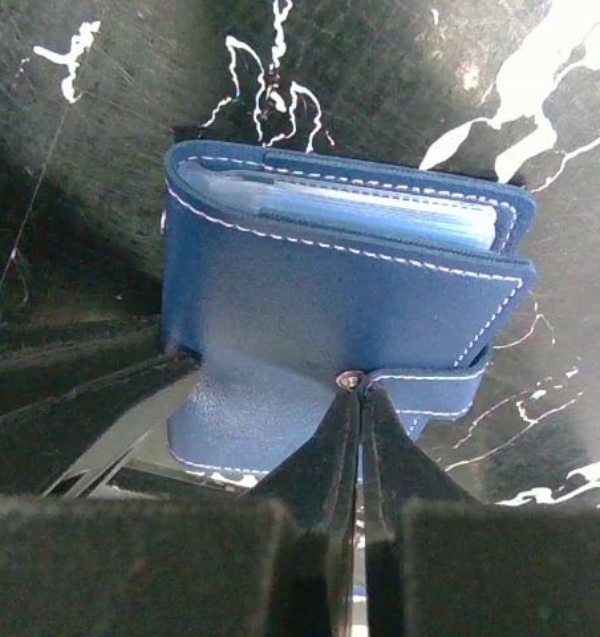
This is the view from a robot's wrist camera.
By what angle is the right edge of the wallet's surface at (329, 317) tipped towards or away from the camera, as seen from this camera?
7 deg towards.
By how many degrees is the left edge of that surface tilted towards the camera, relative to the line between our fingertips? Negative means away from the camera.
-3
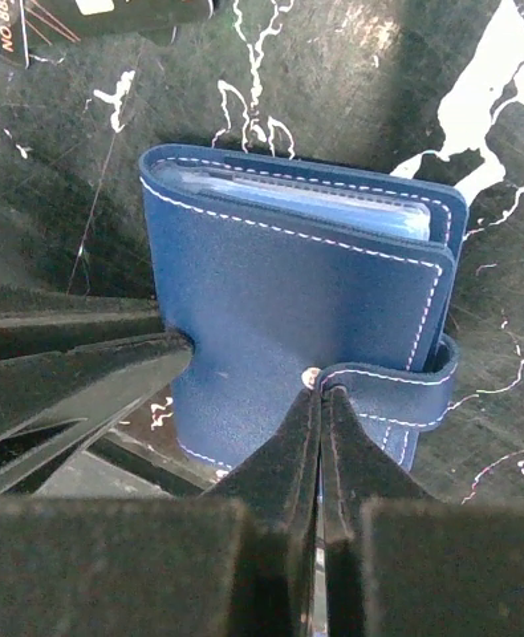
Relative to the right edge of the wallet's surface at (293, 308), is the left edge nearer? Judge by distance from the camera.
Nope.
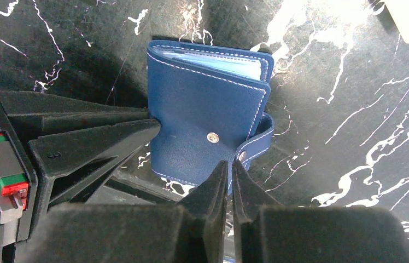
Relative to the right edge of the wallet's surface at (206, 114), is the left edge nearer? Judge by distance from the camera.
Nope.
